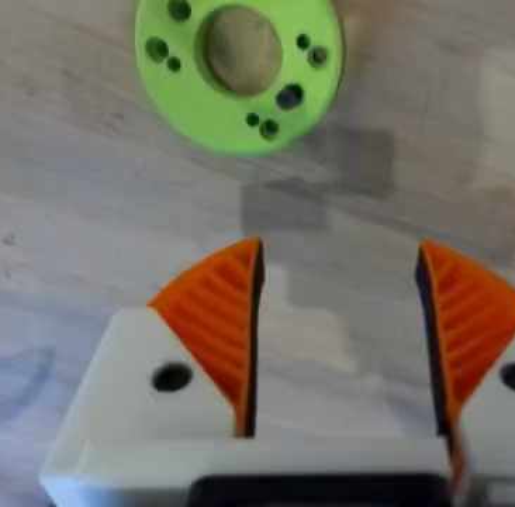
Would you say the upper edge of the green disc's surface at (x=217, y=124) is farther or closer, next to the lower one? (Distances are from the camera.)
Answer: Closer
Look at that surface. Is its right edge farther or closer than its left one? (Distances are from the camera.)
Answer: Closer
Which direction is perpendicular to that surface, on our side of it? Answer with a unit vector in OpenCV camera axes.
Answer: (-0.13, 0.43, -0.89)
